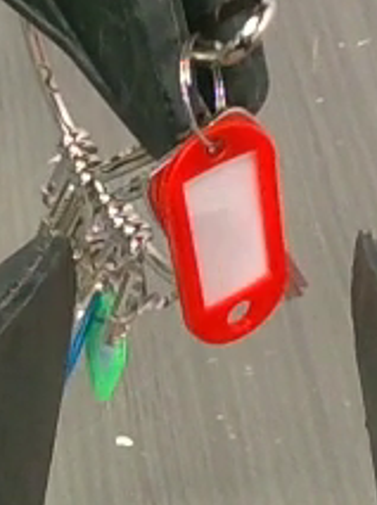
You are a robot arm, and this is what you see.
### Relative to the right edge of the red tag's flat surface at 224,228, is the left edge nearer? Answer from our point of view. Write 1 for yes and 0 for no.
1

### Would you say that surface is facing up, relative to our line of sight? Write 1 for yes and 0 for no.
0

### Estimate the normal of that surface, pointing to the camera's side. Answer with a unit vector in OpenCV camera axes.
x=0.52, y=0.39, z=-0.76

